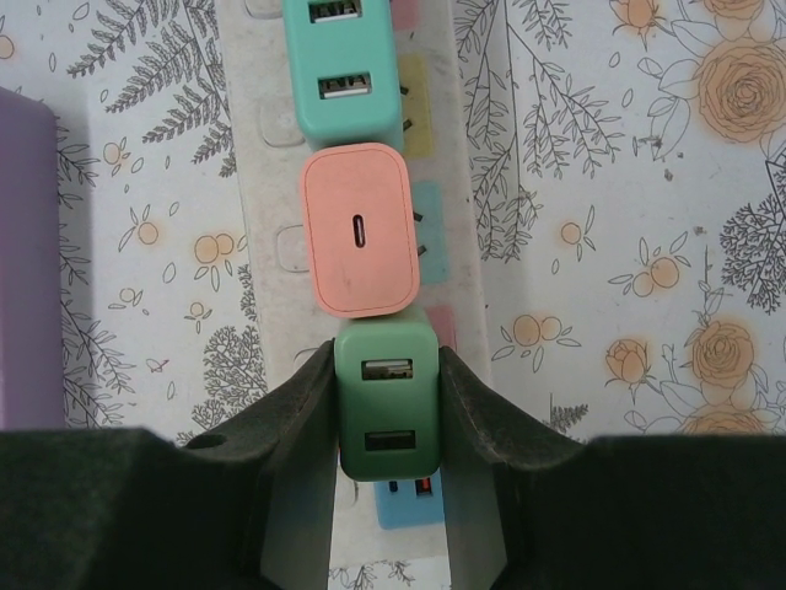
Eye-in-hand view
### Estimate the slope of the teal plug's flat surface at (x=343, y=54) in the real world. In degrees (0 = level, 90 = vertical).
1°

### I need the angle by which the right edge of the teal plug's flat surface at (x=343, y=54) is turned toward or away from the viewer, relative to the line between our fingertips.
Away by 2°

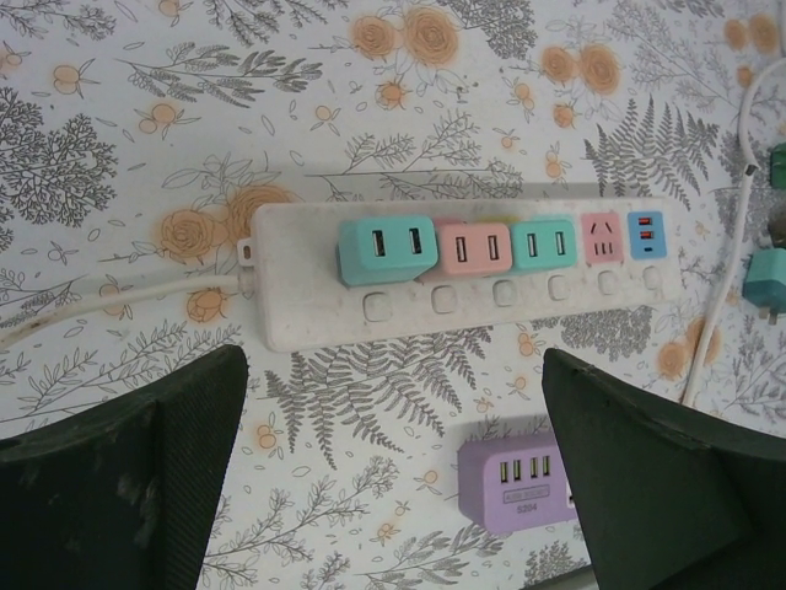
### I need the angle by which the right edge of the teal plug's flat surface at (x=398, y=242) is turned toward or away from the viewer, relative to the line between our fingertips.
Away by 19°

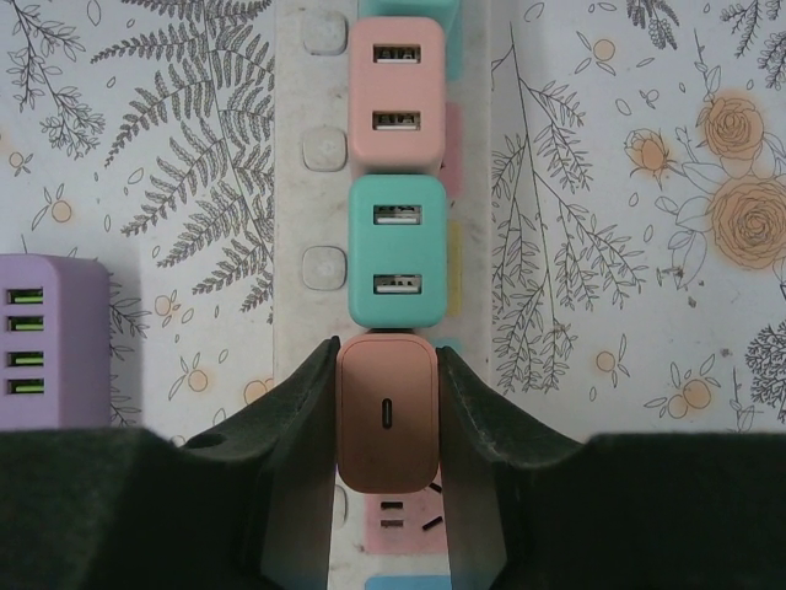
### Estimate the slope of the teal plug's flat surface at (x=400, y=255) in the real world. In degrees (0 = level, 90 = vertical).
2°

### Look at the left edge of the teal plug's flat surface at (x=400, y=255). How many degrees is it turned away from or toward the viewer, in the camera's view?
Toward by 2°

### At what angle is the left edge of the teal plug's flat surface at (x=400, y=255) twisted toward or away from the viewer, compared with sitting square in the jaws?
Toward by 2°

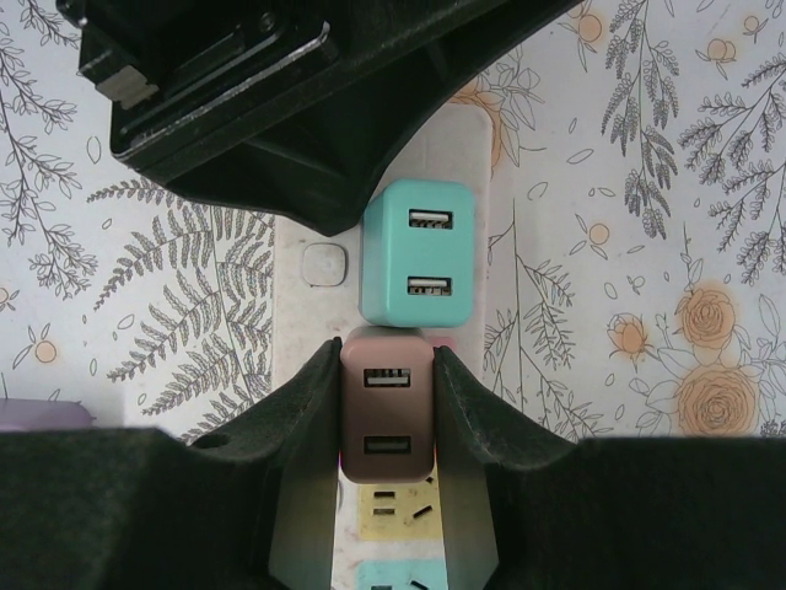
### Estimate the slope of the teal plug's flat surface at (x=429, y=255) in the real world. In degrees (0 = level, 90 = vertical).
4°

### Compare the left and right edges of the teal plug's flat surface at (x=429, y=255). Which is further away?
Right

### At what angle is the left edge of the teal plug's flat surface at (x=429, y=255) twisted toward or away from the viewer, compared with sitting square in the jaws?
Toward by 9°

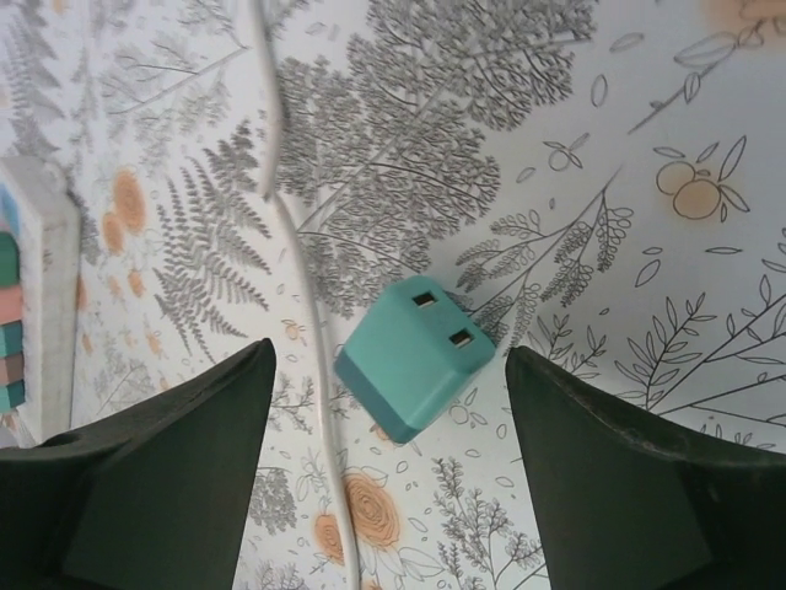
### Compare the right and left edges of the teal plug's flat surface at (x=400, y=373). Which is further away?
Left

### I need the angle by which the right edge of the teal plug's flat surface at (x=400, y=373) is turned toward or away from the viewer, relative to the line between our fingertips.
Toward by 37°

